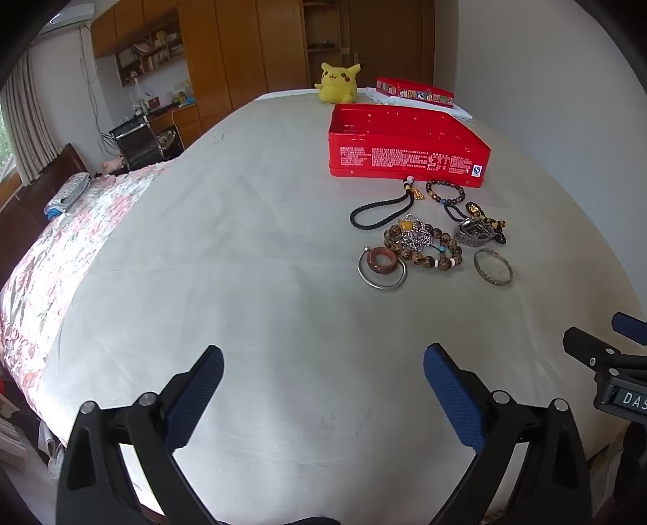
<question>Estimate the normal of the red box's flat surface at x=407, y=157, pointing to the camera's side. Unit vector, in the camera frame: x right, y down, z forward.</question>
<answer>x=-0.08, y=0.73, z=-0.68</answer>
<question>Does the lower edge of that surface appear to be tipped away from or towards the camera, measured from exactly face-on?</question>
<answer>away</answer>
